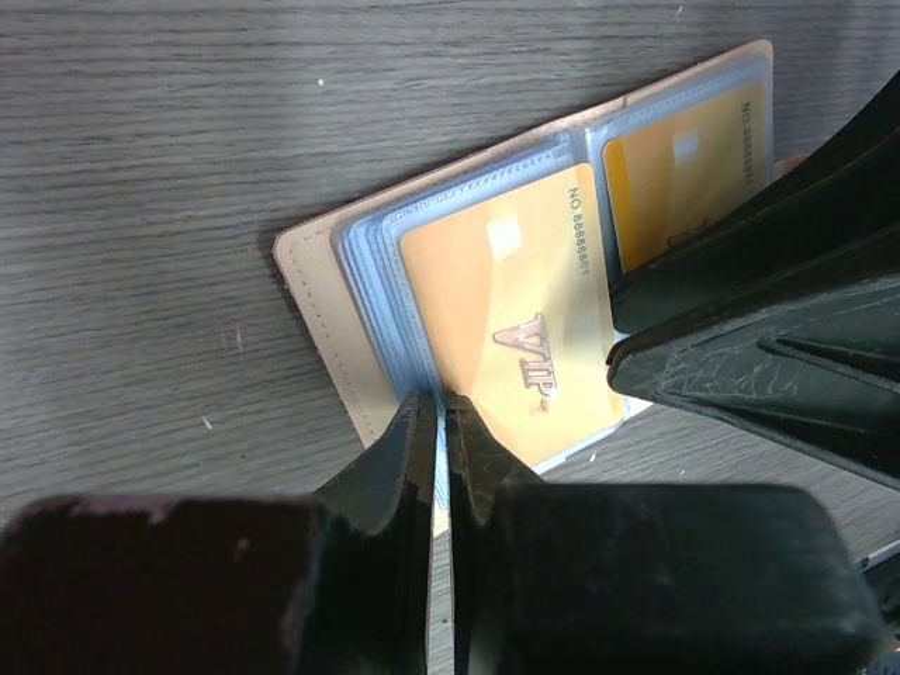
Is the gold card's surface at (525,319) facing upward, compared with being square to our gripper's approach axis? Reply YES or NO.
YES
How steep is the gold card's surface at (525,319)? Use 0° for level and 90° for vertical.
5°
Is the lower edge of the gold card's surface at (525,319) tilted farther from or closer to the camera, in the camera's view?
Farther
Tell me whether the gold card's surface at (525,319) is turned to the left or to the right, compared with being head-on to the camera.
Right
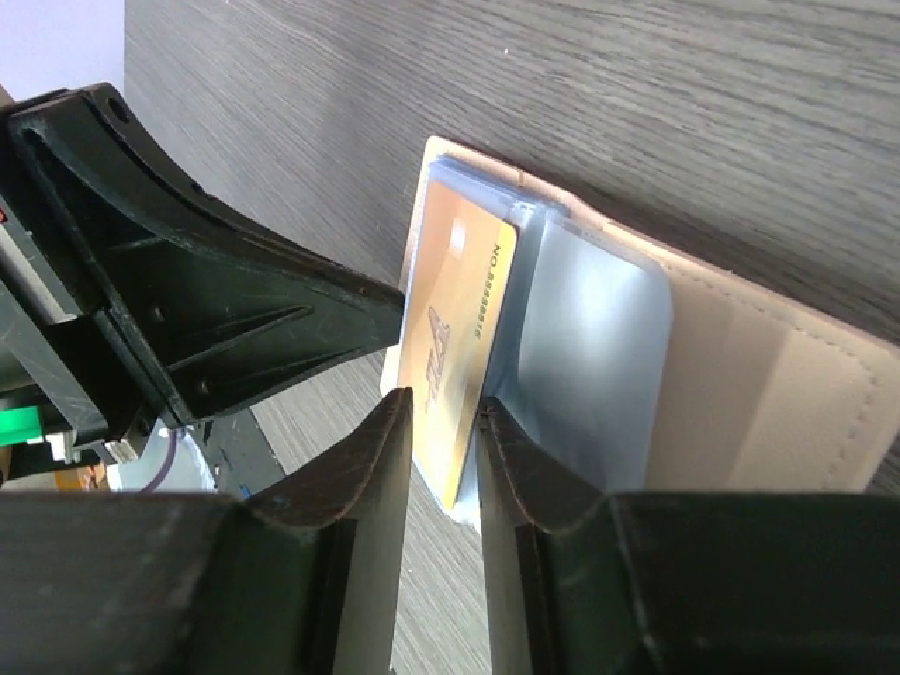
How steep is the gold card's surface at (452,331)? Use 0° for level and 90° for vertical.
12°
